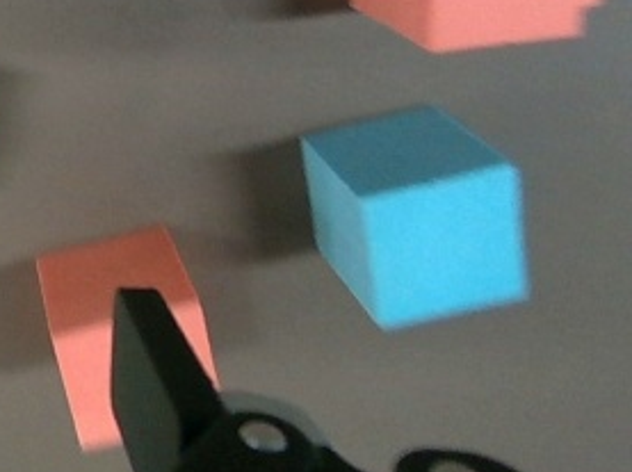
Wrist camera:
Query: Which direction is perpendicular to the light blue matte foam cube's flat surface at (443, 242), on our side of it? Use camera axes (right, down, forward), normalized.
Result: [0.37, 0.48, -0.80]
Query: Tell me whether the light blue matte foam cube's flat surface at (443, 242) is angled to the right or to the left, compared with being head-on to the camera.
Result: To the right
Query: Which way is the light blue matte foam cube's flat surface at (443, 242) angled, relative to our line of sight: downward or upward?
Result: Downward
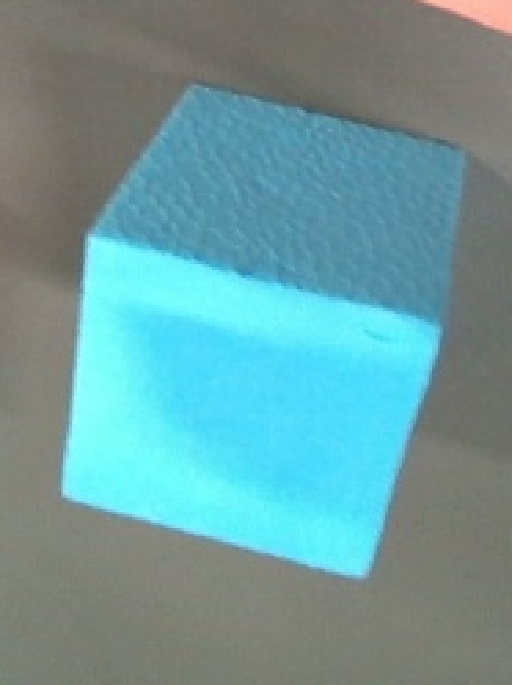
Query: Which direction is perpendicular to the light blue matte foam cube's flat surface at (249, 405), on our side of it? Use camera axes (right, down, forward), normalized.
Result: [-0.21, 0.60, -0.77]
